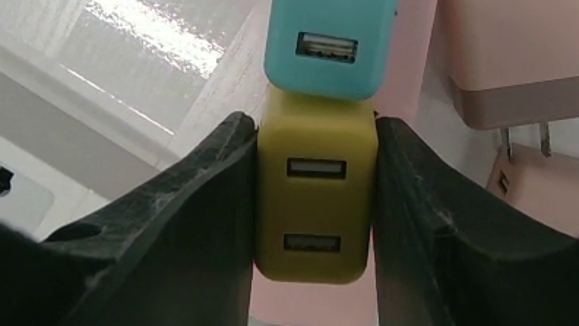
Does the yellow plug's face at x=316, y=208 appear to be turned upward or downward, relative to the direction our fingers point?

up

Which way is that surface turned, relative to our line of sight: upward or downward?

down

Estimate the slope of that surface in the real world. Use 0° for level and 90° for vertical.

4°

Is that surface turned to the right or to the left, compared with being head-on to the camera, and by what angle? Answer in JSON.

{"direction": "none", "degrees": 0}

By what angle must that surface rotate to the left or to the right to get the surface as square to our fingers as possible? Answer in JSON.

{"turn": "left", "degrees": 1}

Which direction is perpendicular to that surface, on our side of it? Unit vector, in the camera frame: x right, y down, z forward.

x=-0.05, y=0.45, z=-0.89

